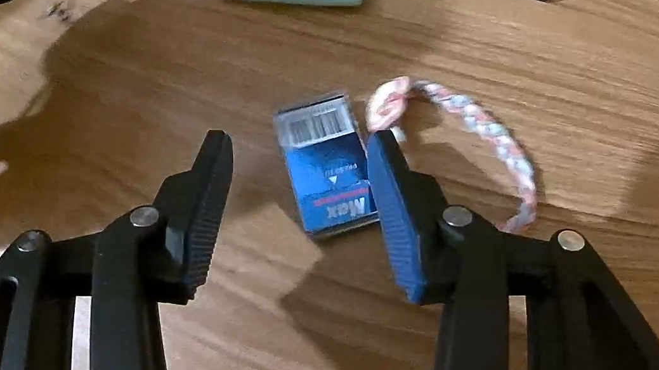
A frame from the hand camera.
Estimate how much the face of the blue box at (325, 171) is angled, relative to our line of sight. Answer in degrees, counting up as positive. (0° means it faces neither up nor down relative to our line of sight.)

19

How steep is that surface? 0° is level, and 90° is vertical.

2°

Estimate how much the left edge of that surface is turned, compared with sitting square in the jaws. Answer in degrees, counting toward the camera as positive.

-7

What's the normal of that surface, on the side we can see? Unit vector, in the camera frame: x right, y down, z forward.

[-0.04, -0.29, -0.96]

